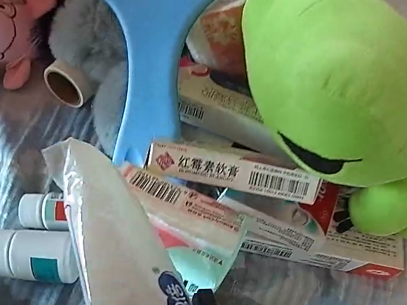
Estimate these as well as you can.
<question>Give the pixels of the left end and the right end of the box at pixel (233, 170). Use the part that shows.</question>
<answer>(147, 153) and (318, 189)</answer>
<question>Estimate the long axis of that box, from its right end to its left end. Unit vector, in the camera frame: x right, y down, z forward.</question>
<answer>(-0.97, -0.19, -0.17)</answer>
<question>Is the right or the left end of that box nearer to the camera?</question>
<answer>Left.</answer>
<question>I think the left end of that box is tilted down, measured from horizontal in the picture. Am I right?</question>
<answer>No.</answer>
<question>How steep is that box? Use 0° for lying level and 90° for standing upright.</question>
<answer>10°.</answer>
